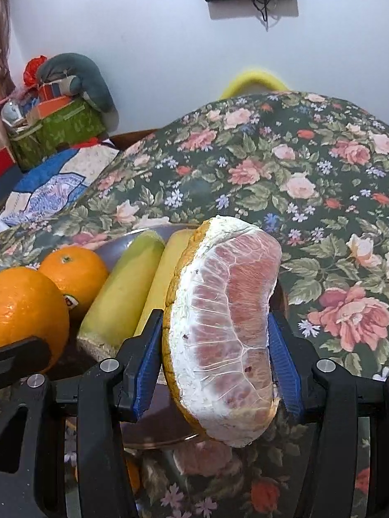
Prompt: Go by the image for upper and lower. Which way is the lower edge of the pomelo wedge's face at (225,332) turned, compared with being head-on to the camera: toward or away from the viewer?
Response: Toward

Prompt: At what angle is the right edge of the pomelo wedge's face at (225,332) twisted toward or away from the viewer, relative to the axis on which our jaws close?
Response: 22 degrees away

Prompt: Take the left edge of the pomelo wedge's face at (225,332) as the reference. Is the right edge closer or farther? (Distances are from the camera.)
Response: Farther

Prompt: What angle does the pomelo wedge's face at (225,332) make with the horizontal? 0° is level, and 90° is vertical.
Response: 33 degrees

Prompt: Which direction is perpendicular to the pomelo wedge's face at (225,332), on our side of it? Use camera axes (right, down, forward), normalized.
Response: x=0.31, y=-0.49, z=-0.82

